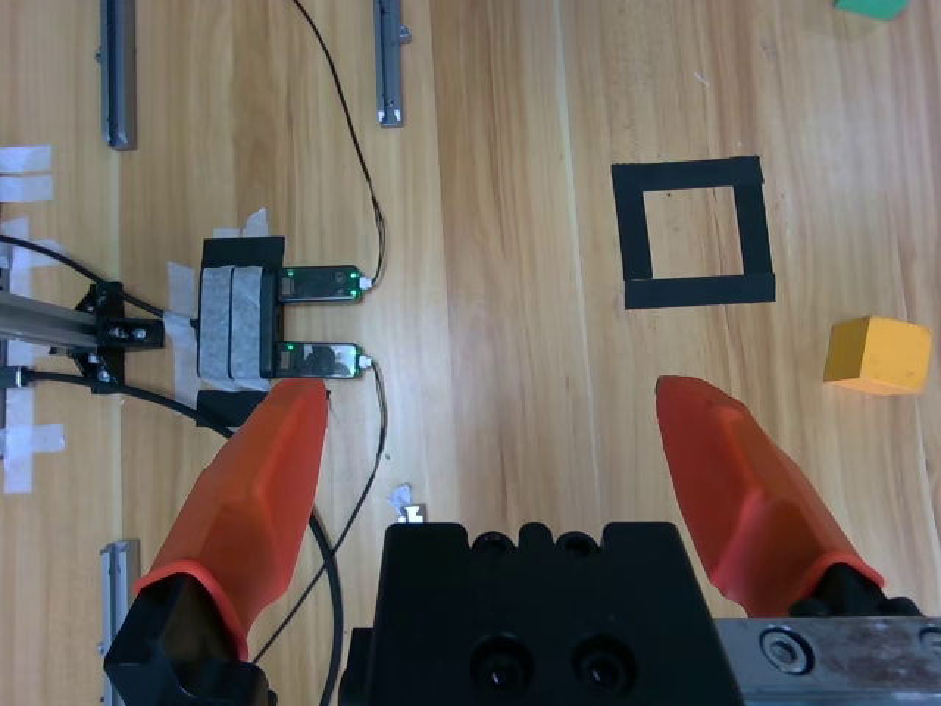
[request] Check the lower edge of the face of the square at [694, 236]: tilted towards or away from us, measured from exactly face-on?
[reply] towards us
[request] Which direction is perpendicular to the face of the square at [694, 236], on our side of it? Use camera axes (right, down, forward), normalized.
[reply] [-0.01, -0.11, -0.99]
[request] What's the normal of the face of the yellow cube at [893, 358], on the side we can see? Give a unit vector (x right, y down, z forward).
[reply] [-0.04, -0.11, -0.99]
